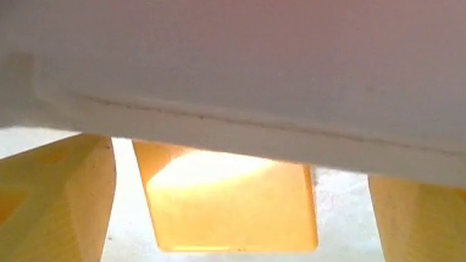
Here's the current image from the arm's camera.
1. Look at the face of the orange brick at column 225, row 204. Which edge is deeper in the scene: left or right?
the left edge
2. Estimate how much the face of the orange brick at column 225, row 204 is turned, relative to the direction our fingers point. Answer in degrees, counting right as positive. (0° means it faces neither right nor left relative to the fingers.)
-6
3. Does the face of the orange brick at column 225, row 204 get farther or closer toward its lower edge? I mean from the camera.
farther
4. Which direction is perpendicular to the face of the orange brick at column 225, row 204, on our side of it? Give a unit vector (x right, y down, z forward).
[-0.11, 0.53, -0.84]
